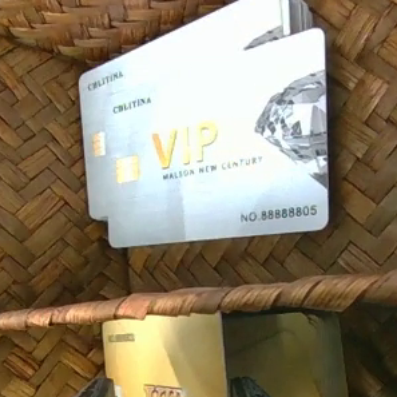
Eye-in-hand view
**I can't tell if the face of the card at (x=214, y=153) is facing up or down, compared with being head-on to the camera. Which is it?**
Up.

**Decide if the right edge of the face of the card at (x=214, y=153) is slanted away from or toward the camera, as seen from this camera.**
Toward.

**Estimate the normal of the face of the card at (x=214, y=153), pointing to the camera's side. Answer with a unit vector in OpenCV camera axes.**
(-0.60, -0.08, -0.80)

